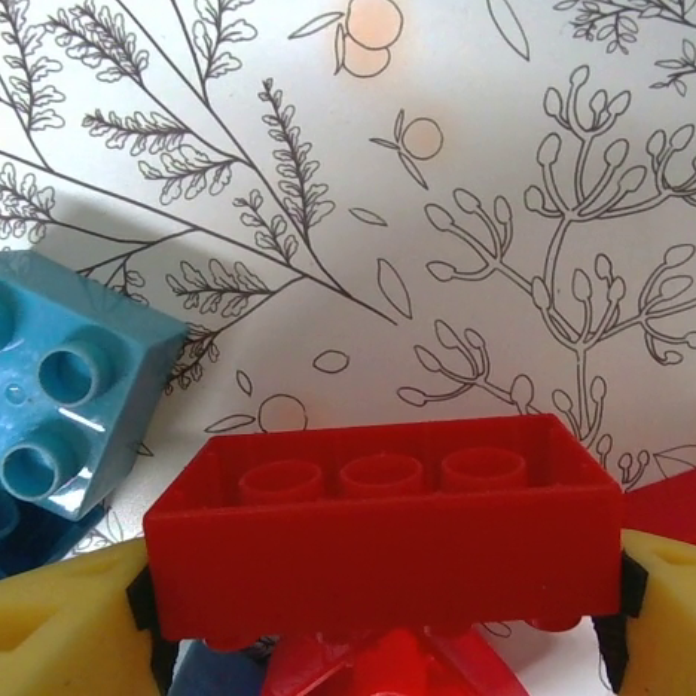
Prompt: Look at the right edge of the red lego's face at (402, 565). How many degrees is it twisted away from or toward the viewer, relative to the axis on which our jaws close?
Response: 0 degrees

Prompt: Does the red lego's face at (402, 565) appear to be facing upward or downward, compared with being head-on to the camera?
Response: down

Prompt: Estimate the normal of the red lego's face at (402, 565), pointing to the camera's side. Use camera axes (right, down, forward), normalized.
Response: [-0.05, 0.21, -0.98]

